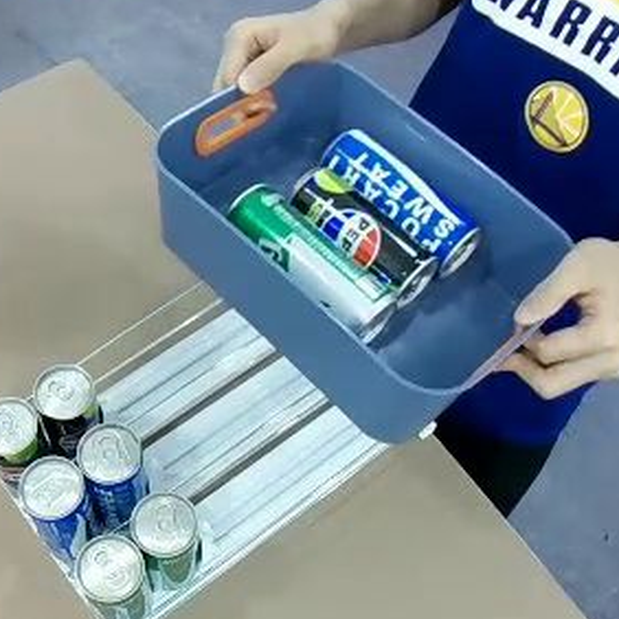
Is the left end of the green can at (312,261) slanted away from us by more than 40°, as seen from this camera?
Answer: no
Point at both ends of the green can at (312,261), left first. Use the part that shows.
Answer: (239,196) and (384,326)
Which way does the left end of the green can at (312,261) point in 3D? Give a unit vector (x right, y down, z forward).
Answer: x=-0.69, y=-0.64, z=0.34
